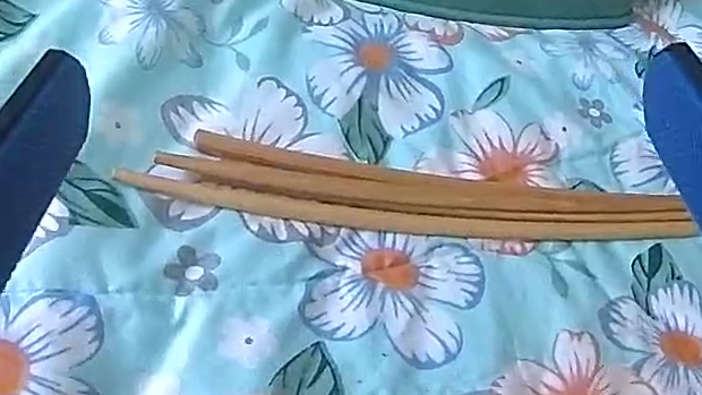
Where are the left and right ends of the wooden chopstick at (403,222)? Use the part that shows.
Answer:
(112,174) and (697,227)
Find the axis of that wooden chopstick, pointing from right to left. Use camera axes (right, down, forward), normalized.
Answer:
(-0.96, -0.12, -0.24)
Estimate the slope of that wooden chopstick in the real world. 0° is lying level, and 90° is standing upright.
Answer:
0 degrees
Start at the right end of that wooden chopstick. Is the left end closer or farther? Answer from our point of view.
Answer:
closer
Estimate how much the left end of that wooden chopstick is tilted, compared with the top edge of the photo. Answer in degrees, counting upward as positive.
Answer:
5
